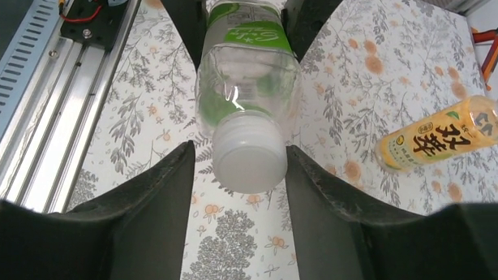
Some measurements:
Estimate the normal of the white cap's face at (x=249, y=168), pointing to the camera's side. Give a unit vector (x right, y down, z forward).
(0.04, 0.62, -0.78)
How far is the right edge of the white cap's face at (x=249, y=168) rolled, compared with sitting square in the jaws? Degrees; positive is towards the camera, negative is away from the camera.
-1
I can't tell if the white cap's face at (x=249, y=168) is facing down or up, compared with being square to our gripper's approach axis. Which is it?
Up
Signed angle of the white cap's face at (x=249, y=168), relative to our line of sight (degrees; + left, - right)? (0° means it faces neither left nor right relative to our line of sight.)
-3
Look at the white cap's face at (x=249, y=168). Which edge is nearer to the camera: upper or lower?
Upper
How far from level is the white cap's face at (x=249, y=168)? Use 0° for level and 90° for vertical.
59°
